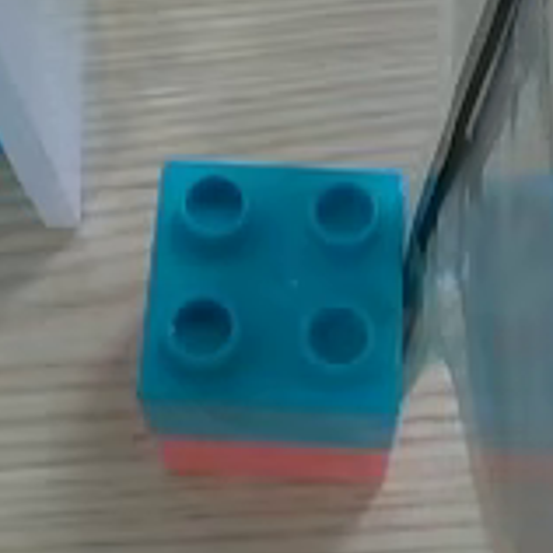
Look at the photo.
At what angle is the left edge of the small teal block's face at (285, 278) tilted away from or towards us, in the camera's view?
1° away.
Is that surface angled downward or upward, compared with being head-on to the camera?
Up.
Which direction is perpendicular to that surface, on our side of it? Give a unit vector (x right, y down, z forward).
x=-0.02, y=-0.30, z=-0.95
